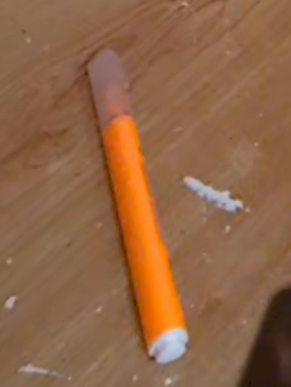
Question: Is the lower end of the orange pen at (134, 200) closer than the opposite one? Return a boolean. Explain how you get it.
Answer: Ends: lower (170, 363); upper (101, 51)
Axis, upper to lower (right, down, forward): (0.25, 0.82, -0.51)
Result: true

